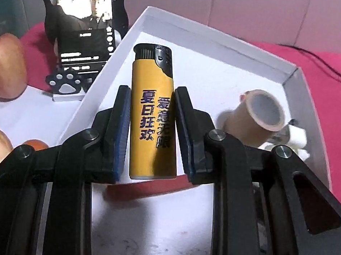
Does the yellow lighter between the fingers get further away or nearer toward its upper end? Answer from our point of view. further away
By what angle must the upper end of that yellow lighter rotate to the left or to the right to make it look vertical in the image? 0 deg
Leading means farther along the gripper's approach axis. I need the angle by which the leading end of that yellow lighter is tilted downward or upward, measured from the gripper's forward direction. 40 deg up
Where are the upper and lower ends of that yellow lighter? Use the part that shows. (151, 43) and (152, 180)
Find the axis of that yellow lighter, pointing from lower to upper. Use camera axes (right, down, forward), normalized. [-0.04, -0.97, 0.22]
